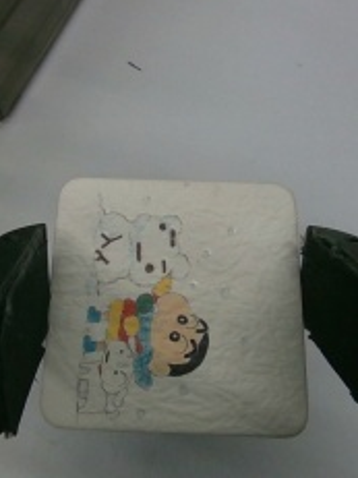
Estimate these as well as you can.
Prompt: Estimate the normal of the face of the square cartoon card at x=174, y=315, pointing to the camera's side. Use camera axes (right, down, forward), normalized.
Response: (0.05, -0.26, -0.97)

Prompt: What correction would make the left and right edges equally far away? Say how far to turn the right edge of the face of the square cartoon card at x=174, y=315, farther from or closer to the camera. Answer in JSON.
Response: {"turn": "closer", "degrees": 3}

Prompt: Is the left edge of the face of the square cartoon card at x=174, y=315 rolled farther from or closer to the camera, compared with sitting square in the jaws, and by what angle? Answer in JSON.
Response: {"direction": "farther", "degrees": 3}

